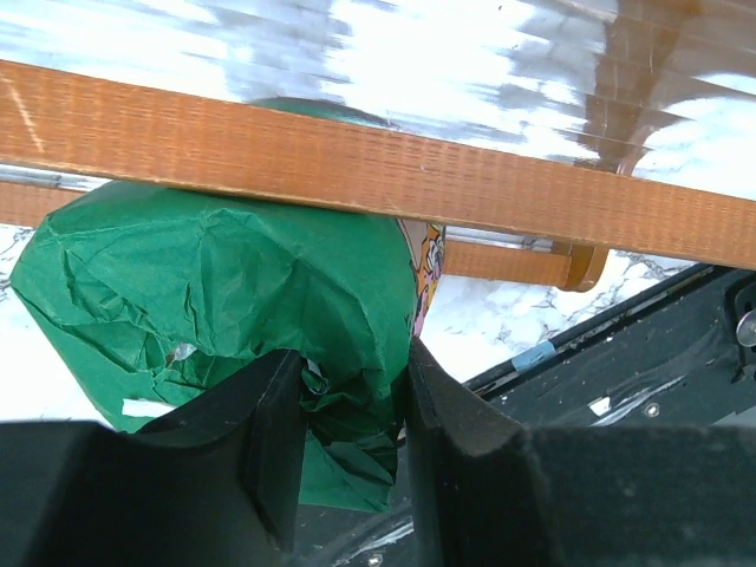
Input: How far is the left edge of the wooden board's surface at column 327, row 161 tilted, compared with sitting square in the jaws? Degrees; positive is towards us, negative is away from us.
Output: 13
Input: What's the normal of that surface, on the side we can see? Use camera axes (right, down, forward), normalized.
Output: [0.21, 0.15, -0.97]
